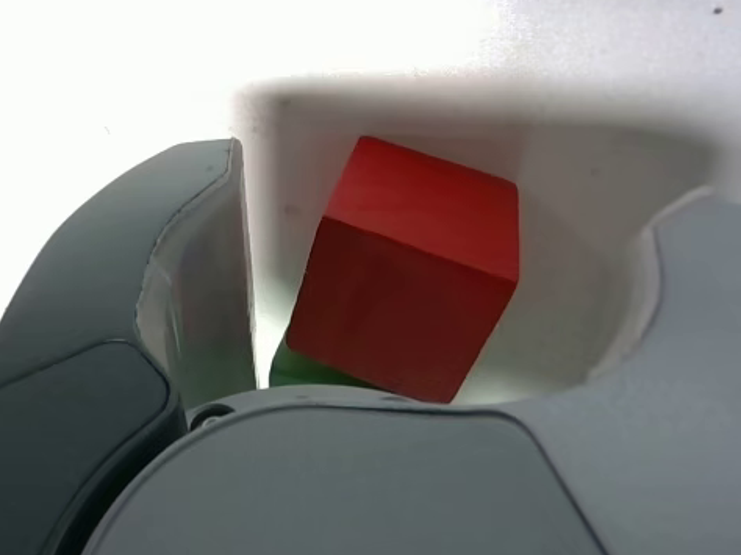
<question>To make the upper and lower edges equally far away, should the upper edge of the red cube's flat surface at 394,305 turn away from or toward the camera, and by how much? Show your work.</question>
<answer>Normal (right, down, forward): x=-0.17, y=0.53, z=-0.83
Result: turn it 35 deg away from the camera</answer>
